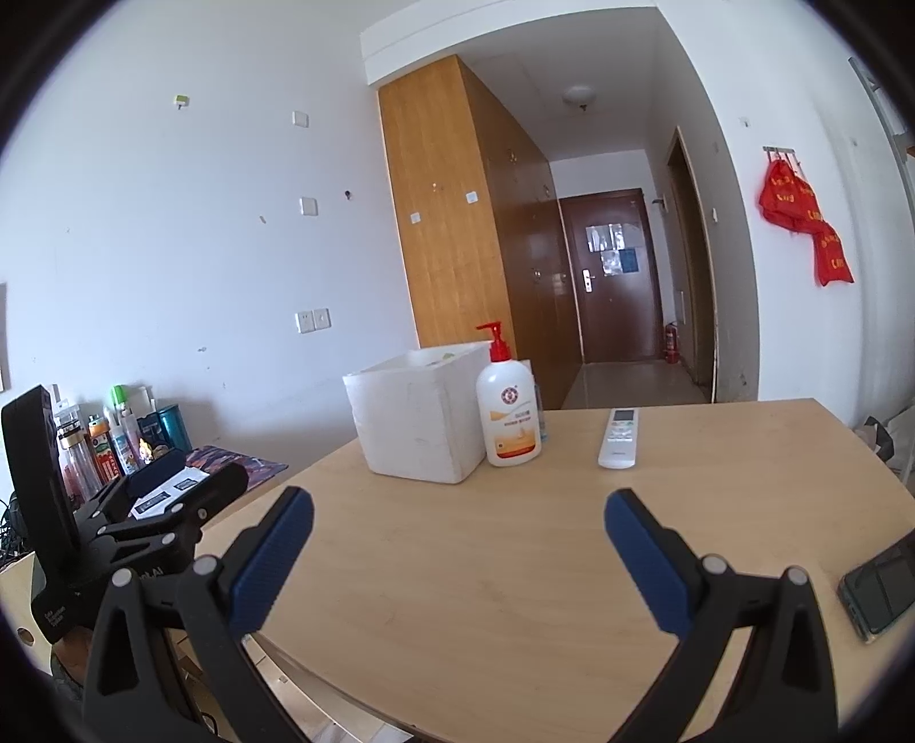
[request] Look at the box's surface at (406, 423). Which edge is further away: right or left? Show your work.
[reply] Normal (right, down, forward): (-0.47, 0.27, -0.84)
Result: the left edge
